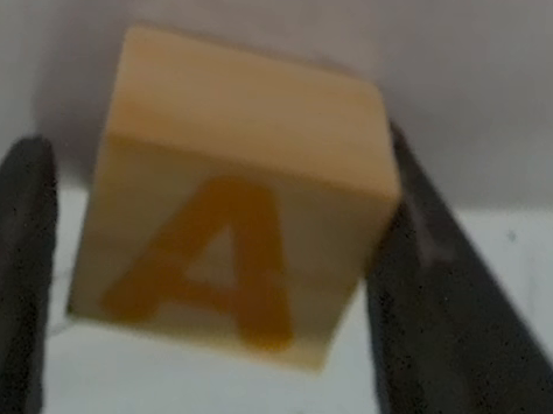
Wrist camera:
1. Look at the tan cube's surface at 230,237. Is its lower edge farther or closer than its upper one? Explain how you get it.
Normal (right, down, forward): x=0.02, y=0.74, z=-0.67
Result: Farther
